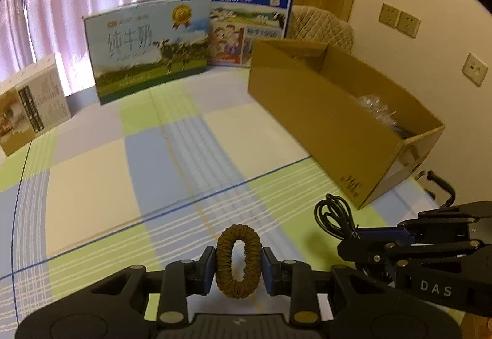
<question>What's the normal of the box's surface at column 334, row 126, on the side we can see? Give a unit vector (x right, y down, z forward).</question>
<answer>(-0.88, 0.30, -0.38)</answer>
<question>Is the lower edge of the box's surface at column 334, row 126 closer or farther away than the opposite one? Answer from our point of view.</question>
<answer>Farther away</answer>
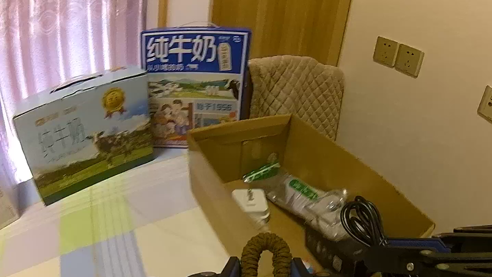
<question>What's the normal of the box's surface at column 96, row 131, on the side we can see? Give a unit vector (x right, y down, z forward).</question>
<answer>(0.63, 0.42, -0.66)</answer>
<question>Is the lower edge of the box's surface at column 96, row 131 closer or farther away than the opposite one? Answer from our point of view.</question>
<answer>Farther away</answer>
